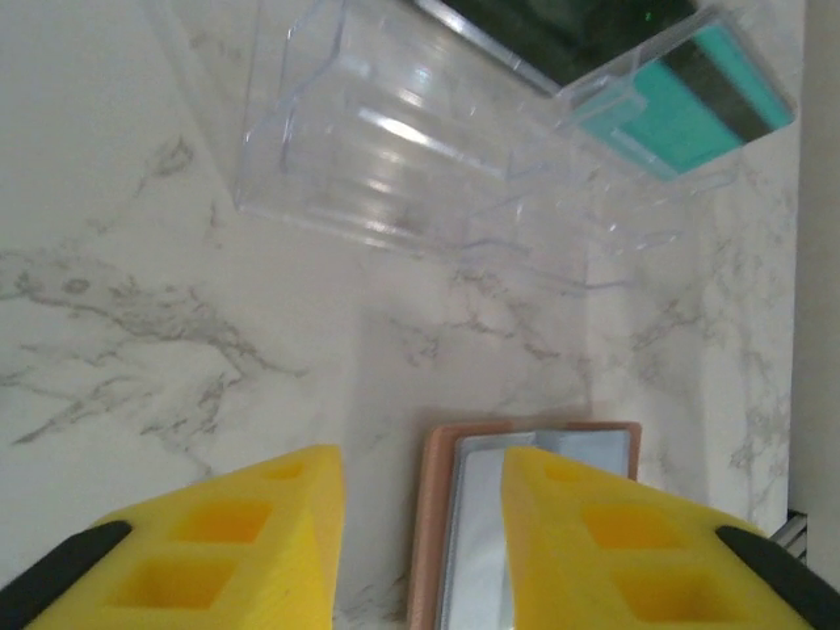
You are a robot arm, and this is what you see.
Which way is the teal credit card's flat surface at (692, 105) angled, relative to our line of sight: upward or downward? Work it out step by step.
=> Normal (right, down, forward): x=0.12, y=0.94, z=-0.31
Result: Downward.
